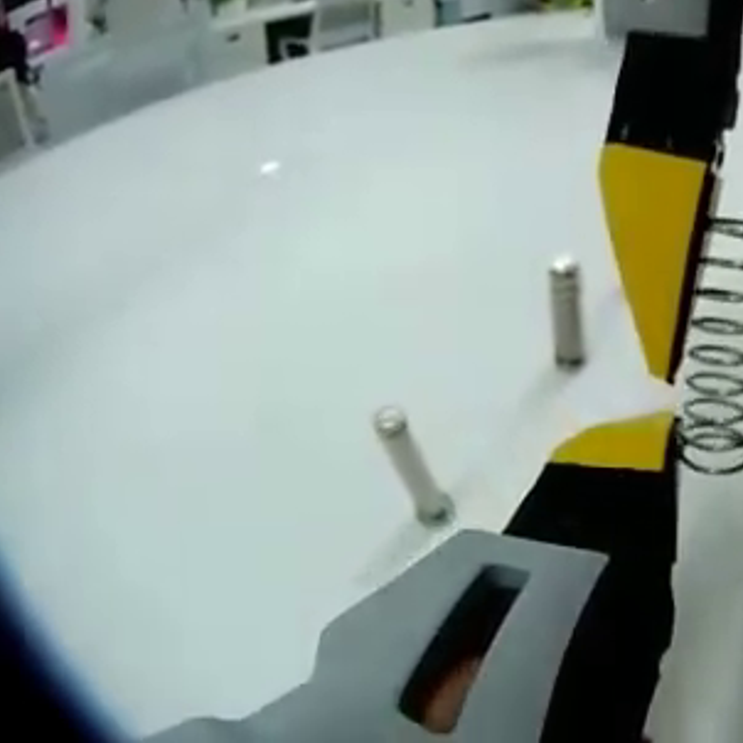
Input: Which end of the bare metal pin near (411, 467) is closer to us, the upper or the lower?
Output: Upper.
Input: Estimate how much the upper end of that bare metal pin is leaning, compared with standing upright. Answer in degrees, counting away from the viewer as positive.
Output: -1
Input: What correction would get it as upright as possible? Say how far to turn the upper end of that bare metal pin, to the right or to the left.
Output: 0°.
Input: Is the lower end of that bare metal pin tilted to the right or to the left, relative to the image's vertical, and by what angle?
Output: Right by 28°.
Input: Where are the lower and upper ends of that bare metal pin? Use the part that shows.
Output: (442, 523) and (383, 409)
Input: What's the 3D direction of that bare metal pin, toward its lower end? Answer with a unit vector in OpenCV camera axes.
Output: x=0.26, y=0.71, z=0.66
